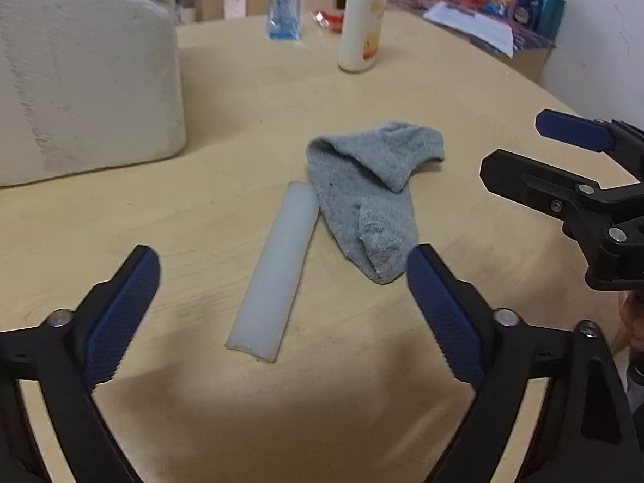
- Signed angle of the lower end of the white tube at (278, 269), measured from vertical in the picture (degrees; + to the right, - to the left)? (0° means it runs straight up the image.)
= -18
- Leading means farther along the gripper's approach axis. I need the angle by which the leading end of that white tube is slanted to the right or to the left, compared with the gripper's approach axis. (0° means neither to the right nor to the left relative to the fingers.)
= Right by 17 deg
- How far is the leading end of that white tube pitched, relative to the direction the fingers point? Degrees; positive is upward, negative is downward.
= 26
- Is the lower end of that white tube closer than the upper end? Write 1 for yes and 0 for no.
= 1
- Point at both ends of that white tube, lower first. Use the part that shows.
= (249, 357) and (306, 181)
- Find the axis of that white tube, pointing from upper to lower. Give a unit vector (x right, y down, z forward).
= [-0.18, 0.81, -0.56]
